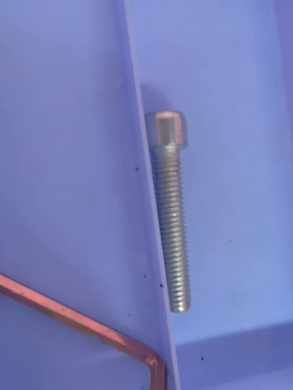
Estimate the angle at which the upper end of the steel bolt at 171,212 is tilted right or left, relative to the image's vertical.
5 degrees left.
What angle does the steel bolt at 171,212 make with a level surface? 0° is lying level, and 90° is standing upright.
4 degrees.
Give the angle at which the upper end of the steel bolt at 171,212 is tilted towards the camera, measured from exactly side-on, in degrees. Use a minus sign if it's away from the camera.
4
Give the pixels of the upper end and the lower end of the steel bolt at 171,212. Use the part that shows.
163,111 and 179,312
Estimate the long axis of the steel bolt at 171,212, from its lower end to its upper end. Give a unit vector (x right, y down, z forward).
(-0.09, -1.00, -0.01)
